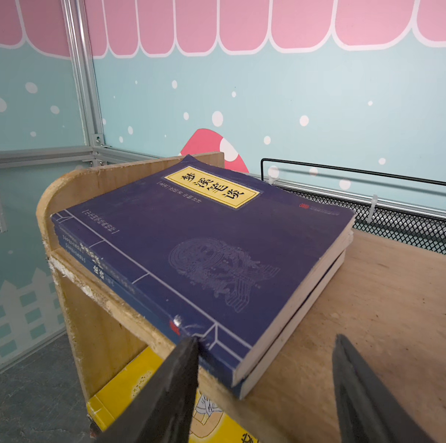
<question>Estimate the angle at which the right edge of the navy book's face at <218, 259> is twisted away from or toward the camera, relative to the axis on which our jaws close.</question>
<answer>0 degrees</answer>
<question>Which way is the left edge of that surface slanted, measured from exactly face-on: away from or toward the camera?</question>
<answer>away</answer>
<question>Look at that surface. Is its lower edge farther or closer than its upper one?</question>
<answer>closer</answer>
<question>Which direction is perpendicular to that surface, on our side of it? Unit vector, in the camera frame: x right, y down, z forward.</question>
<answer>[-0.09, -0.84, -0.54]</answer>
